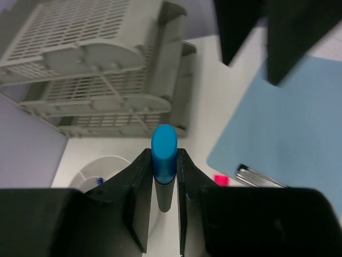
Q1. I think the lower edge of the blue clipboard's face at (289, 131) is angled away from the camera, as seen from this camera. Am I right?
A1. no

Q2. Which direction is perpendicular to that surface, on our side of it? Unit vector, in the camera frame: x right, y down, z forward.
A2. (-0.31, -0.47, -0.83)

